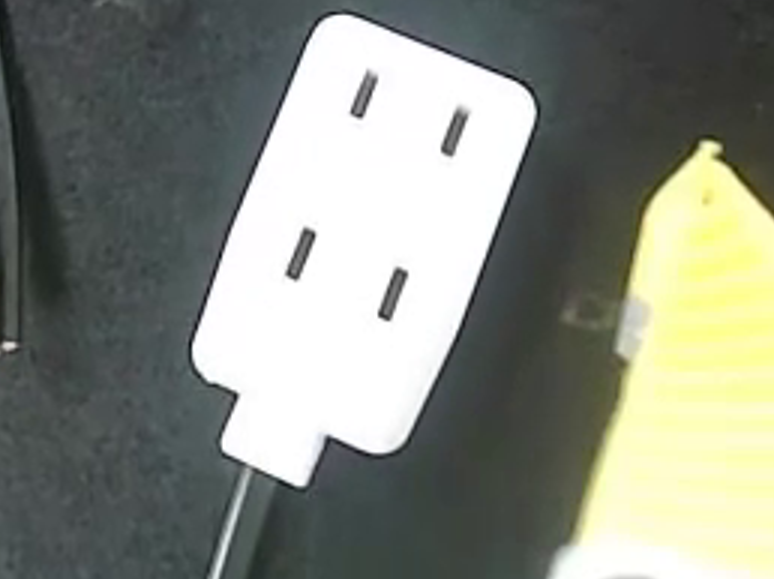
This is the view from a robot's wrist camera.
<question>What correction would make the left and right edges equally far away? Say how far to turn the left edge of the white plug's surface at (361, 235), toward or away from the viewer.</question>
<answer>turn it 7° away from the viewer</answer>
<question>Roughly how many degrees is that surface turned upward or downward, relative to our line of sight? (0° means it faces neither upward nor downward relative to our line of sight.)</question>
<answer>5° up</answer>
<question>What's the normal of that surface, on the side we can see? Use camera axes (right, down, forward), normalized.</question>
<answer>[0.13, -0.05, -0.99]</answer>
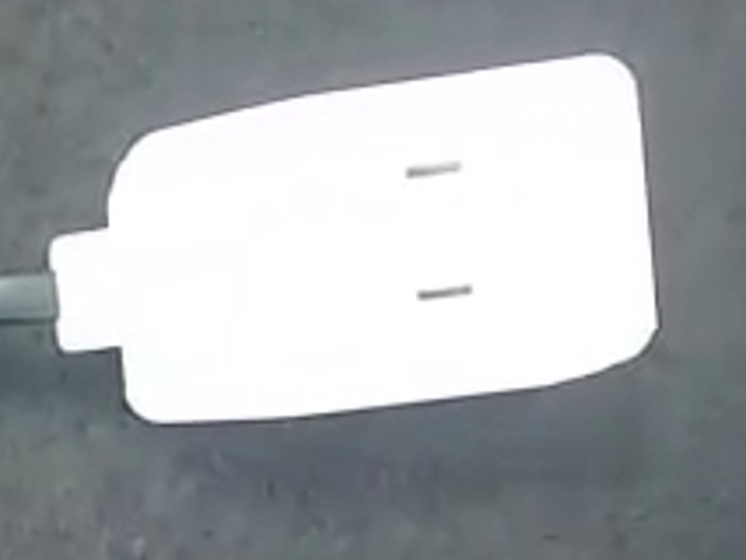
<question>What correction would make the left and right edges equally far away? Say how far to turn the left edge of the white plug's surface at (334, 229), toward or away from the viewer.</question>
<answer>turn it 4° away from the viewer</answer>
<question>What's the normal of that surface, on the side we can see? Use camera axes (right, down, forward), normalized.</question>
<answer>[0.10, -0.14, -0.99]</answer>
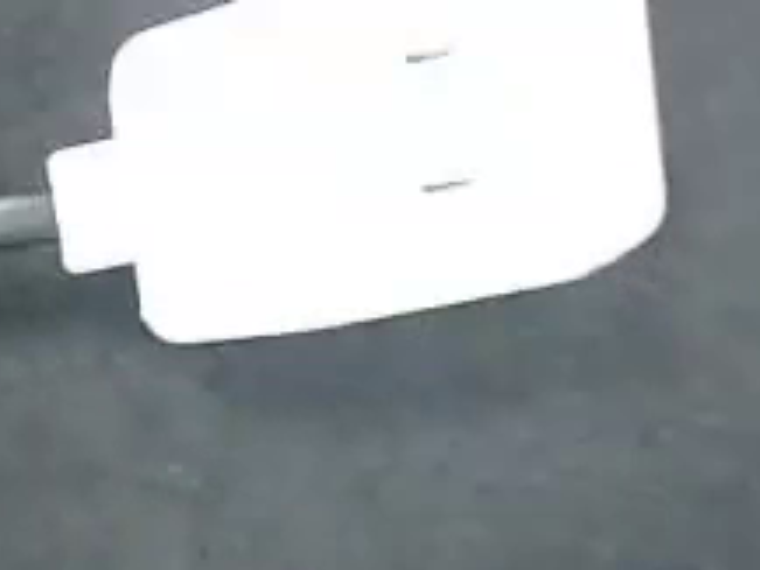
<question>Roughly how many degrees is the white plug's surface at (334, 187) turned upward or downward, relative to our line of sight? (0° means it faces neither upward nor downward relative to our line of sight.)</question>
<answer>5° up</answer>
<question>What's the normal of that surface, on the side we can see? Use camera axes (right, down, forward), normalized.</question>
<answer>[-0.07, -0.03, -1.00]</answer>
